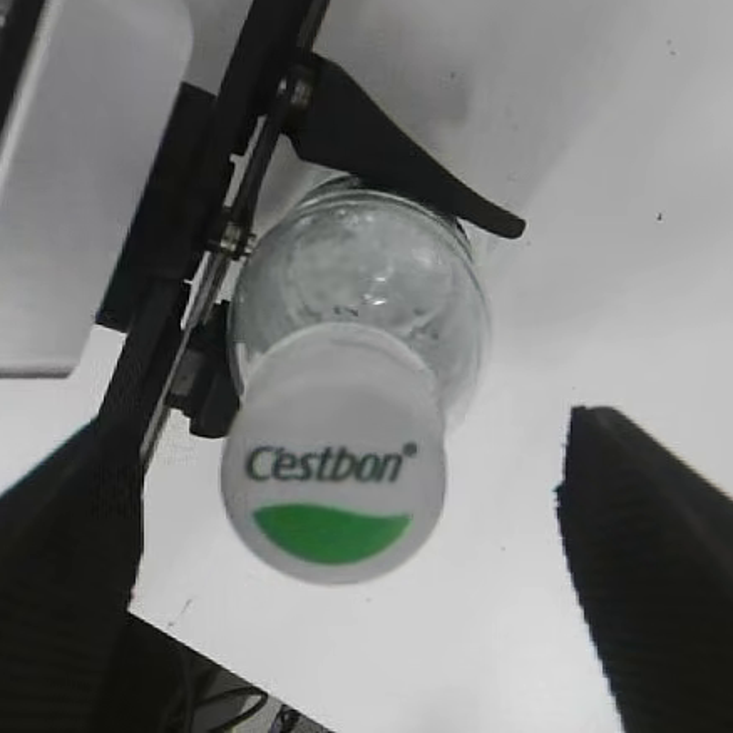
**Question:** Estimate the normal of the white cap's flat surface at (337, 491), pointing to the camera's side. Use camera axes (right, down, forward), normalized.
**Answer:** x=-0.03, y=0.26, z=-0.96

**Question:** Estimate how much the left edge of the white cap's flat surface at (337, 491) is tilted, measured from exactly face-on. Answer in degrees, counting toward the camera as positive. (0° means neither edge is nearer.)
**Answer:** -4

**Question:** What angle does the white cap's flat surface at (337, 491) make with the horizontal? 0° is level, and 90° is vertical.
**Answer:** 4 degrees.

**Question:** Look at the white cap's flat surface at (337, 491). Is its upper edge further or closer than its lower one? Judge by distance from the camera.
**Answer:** Closer.

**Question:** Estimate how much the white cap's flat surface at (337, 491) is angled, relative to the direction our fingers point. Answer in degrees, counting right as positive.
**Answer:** -4

